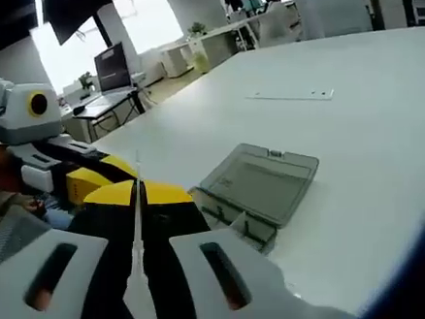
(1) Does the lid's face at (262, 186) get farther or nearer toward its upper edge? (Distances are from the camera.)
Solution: farther
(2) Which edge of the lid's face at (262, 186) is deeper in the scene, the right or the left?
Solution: the left edge
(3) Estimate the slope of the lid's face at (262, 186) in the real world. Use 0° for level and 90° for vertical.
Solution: 1°
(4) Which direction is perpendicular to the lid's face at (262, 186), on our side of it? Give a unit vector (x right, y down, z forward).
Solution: x=-0.29, y=-0.76, z=-0.59
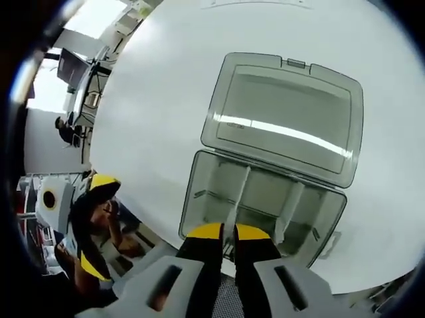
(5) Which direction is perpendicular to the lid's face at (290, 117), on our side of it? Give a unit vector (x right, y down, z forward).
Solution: x=-0.43, y=-0.01, z=-0.90
